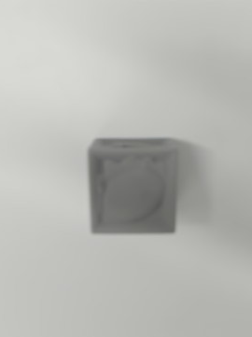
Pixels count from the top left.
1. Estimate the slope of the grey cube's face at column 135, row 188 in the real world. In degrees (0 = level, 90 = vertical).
2 degrees
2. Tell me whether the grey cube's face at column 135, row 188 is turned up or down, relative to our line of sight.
Down
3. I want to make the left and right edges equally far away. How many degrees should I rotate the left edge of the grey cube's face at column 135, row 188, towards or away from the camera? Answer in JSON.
{"turn": "none", "degrees": 0}
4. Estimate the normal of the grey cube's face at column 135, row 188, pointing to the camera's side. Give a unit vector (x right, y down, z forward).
(-0.01, 0.14, -0.99)
